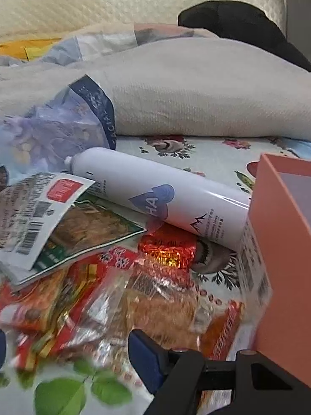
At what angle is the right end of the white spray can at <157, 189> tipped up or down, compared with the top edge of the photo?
21° down
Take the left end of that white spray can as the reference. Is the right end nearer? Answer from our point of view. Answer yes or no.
Yes
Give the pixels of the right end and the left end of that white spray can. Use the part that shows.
<246, 227> and <66, 158>
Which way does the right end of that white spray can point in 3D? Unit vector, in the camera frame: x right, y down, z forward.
(0.87, 0.35, -0.35)
